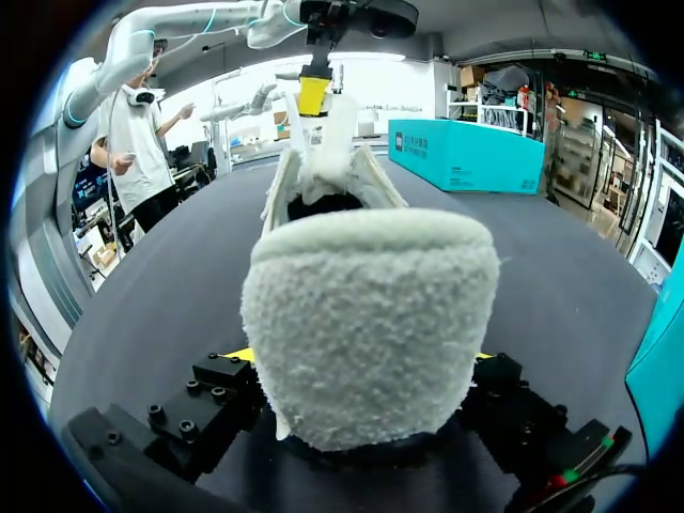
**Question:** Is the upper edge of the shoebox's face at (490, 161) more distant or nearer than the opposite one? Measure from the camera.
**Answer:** nearer

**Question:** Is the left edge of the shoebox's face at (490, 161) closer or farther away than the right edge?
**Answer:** closer

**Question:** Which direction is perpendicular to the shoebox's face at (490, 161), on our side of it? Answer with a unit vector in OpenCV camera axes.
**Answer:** x=0.11, y=0.56, z=-0.82

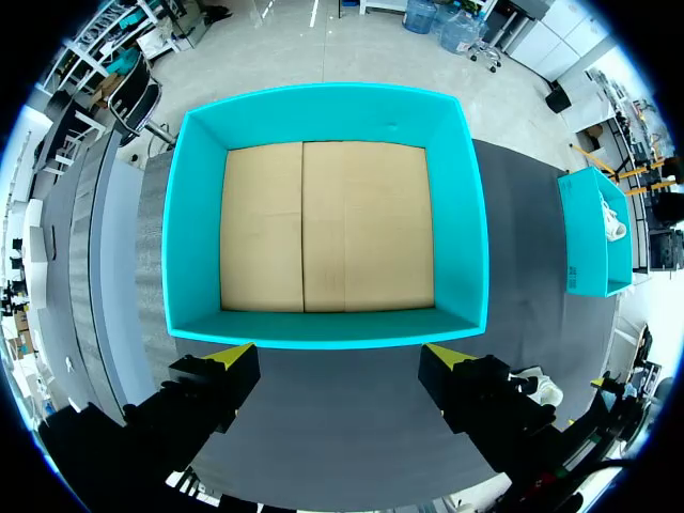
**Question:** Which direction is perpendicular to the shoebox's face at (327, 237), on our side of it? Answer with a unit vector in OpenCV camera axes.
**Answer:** x=0.03, y=-0.03, z=-1.00

